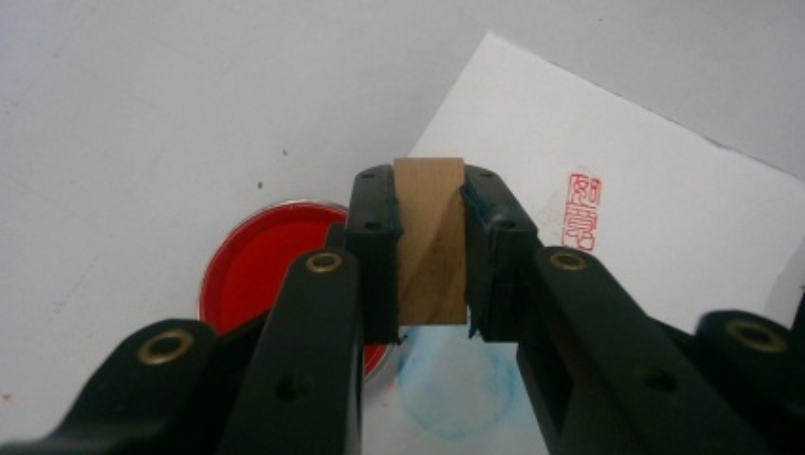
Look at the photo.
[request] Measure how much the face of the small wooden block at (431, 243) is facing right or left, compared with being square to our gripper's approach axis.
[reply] 2° right.
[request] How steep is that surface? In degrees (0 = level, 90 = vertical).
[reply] 14°.
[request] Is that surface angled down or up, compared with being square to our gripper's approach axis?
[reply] Up.
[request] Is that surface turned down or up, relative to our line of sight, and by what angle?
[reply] 3° down.
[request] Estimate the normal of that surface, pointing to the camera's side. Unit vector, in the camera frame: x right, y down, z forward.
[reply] [0.04, 0.01, -1.00]
